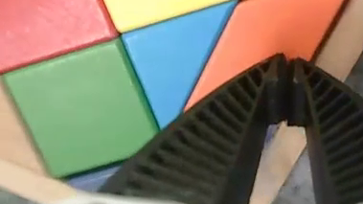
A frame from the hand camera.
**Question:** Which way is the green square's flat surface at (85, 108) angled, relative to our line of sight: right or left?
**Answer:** left

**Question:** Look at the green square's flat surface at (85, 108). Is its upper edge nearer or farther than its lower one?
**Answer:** nearer

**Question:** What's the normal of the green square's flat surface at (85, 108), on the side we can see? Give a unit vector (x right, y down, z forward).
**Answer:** x=-0.26, y=0.45, z=-0.86

